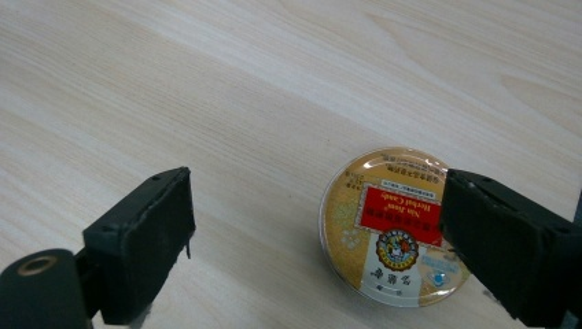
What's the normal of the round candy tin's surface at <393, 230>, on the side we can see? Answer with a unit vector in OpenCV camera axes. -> (0.01, -0.23, -0.97)
